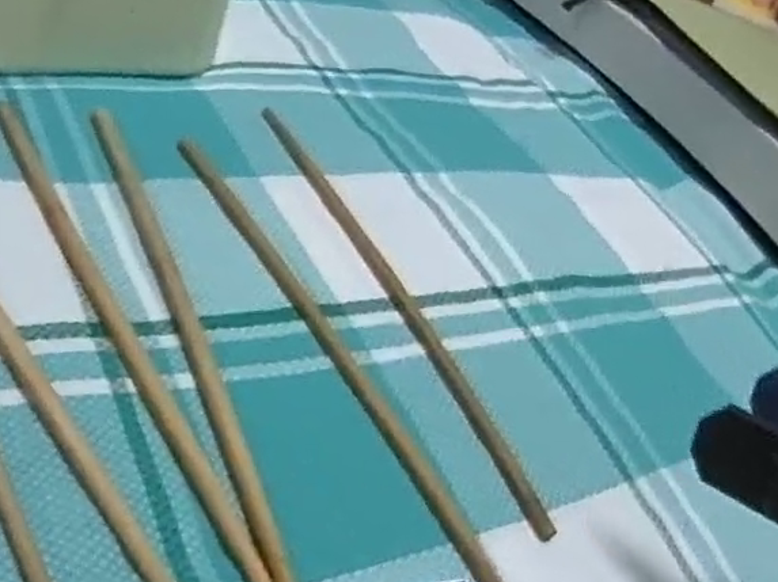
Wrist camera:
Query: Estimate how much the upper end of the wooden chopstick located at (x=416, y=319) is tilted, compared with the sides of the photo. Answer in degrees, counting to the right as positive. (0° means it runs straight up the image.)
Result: -34
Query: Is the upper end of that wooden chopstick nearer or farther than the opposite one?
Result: farther
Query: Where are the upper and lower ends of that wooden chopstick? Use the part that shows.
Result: (x=264, y=110) and (x=551, y=538)
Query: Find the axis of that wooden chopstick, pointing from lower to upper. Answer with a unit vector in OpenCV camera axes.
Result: (-0.47, -0.68, 0.56)
